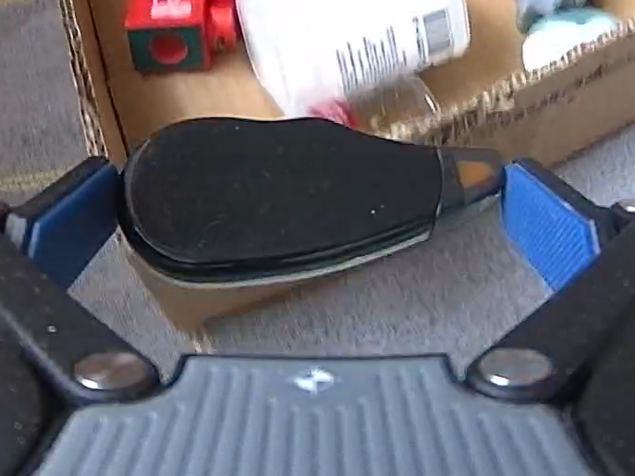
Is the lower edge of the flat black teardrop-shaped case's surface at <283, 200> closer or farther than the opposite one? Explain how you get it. Normal (right, down, forward): x=0.03, y=-0.39, z=-0.92
Result: Closer.
